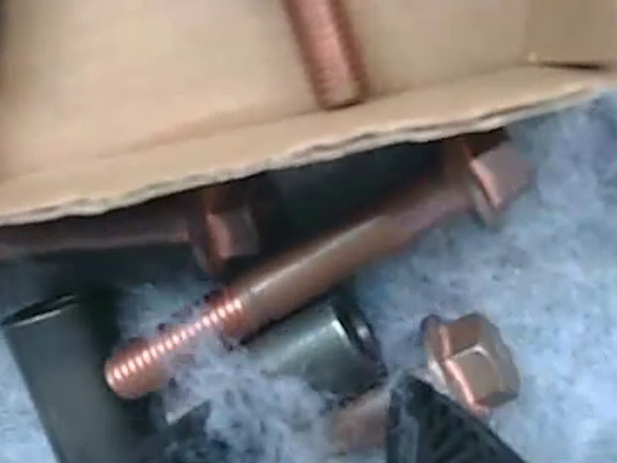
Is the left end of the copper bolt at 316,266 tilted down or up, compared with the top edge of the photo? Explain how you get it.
Ends: left 108,382; right 519,152
Result: down
